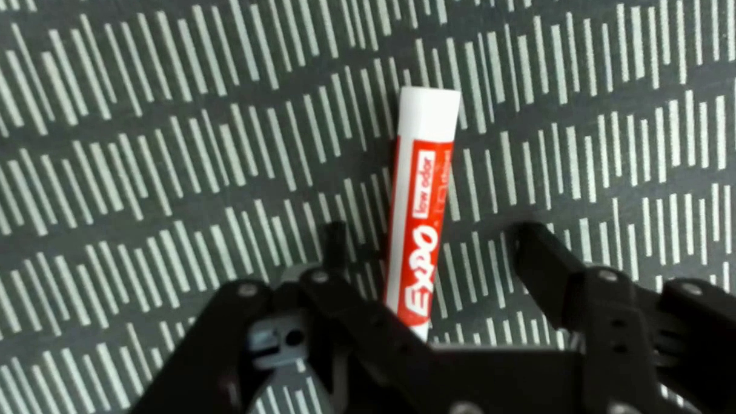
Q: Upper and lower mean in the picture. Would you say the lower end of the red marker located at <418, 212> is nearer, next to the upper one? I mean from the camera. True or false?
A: False
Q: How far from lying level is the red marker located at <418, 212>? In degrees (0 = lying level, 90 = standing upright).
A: 0°
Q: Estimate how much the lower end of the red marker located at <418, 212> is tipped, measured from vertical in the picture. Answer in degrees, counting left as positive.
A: 7
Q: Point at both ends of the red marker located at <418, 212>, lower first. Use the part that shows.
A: <403, 337> and <432, 88>
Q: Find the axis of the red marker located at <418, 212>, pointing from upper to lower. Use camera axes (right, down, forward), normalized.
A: x=-0.08, y=0.96, z=0.27
